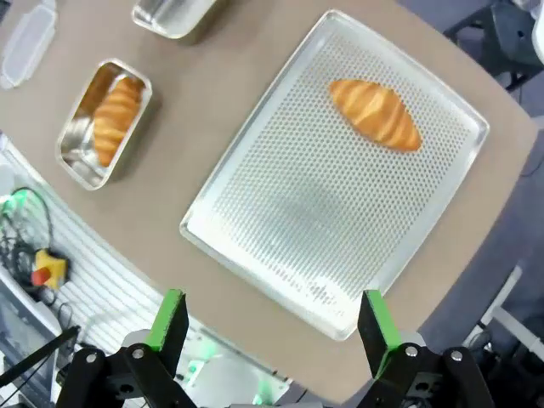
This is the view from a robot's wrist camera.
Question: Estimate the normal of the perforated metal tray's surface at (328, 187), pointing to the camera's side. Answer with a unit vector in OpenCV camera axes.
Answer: [-0.11, 0.08, -0.99]

